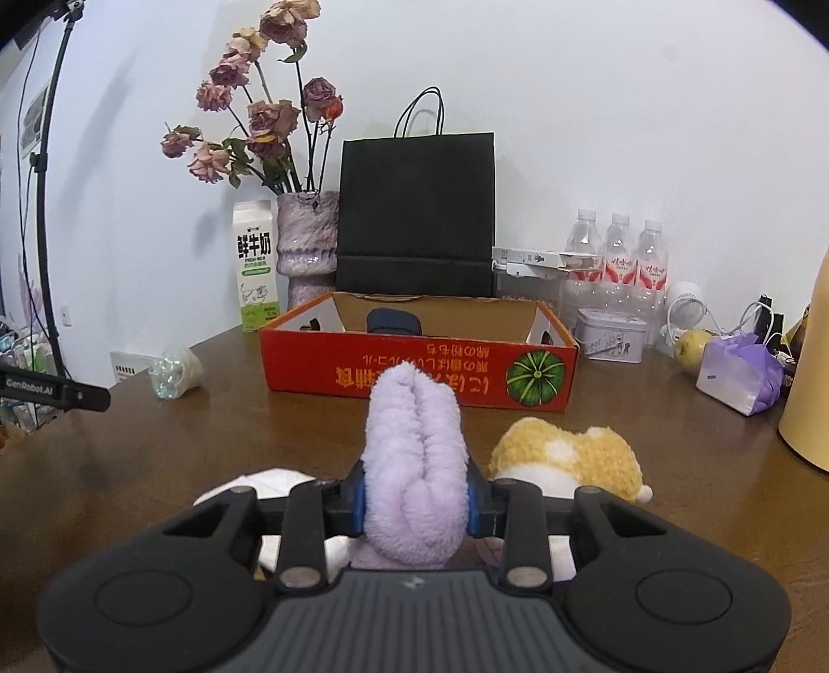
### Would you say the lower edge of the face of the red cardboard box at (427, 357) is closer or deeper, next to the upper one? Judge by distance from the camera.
deeper

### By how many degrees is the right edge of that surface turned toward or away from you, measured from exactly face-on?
toward me by 7 degrees

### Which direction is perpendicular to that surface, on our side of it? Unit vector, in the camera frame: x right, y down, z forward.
[-0.14, 0.32, -0.94]

